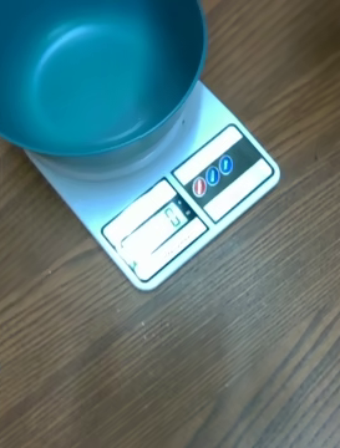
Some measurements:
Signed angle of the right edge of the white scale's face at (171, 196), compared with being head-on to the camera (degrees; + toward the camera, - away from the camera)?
-2

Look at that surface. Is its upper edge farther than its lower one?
yes

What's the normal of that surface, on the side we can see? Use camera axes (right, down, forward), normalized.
[0.03, -0.15, -0.99]

